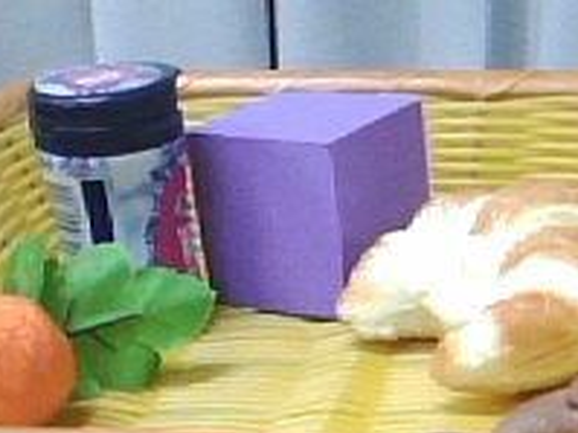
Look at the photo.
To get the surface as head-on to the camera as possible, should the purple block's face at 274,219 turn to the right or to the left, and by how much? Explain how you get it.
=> Normal (right, down, forward): (-0.55, 0.32, -0.77)
Result: turn it 36° to the right
